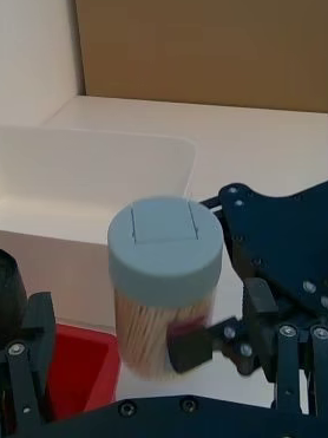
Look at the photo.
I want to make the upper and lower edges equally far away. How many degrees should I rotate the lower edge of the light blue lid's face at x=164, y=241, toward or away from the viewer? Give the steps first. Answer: Normal (right, down, forward): [-0.02, -0.70, -0.71]
Result: turn it 42° away from the viewer
